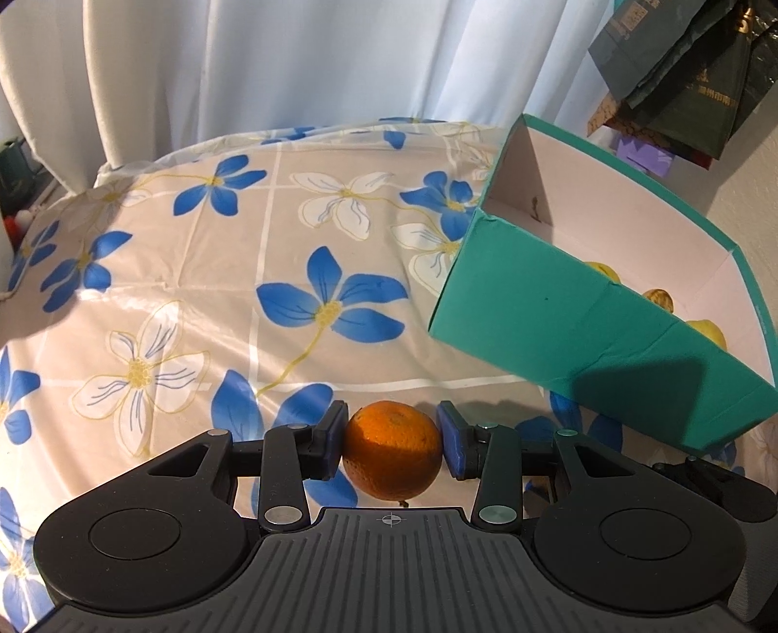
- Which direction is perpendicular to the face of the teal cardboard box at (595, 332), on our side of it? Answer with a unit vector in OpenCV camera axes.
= [-0.41, 0.71, -0.58]
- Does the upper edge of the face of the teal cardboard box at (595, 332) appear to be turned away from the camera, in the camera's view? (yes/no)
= No.
